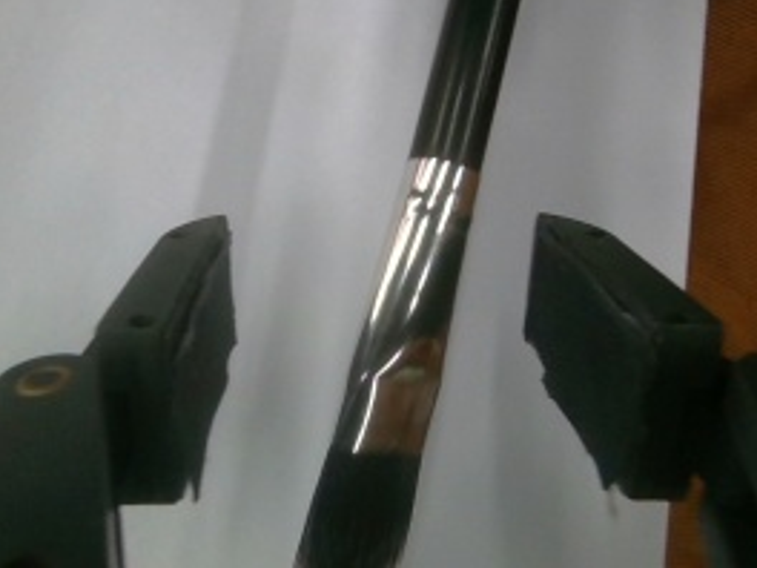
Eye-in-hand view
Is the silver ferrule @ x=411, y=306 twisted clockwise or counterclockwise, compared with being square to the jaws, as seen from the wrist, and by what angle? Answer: 16° clockwise
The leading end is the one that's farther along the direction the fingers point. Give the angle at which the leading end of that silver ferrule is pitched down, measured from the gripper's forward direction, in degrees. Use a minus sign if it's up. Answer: -64
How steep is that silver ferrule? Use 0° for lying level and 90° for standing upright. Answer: 9°
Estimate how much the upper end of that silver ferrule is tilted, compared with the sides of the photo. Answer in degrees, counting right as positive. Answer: 13
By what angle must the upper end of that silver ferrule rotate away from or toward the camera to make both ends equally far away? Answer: turn it 3° toward the camera
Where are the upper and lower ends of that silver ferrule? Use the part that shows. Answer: x=446, y=160 and x=375, y=459
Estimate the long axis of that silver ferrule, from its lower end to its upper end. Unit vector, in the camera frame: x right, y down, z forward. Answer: [0.24, -0.97, 0.07]
